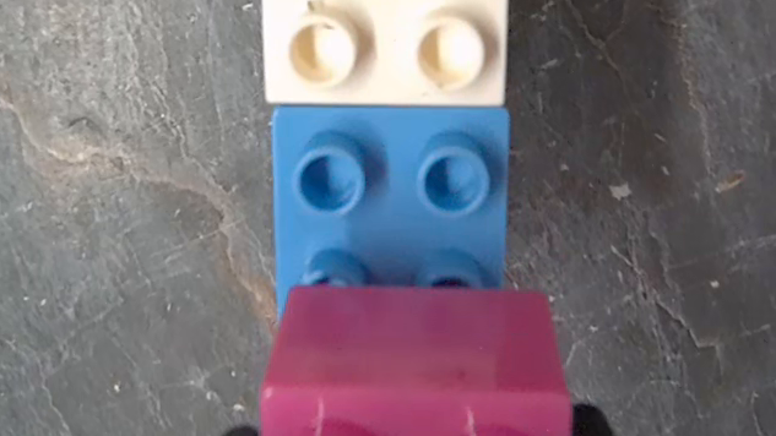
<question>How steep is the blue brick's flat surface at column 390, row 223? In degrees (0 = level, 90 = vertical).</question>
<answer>10 degrees.</answer>
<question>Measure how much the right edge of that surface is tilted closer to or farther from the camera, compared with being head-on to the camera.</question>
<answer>Closer by 4 degrees.</answer>
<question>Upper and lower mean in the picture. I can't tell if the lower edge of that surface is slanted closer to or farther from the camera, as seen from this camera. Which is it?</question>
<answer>Farther.</answer>
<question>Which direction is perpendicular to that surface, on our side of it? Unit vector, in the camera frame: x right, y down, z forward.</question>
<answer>[-0.06, 0.27, -0.96]</answer>
